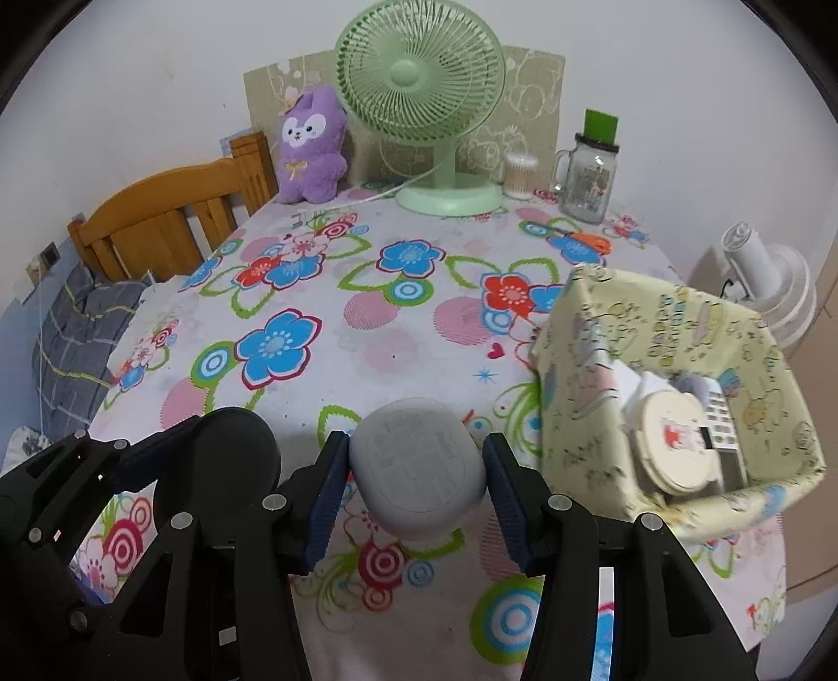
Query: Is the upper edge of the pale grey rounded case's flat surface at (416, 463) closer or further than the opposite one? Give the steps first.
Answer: Normal (right, down, forward): [-0.06, -0.62, -0.78]
Result: Further.
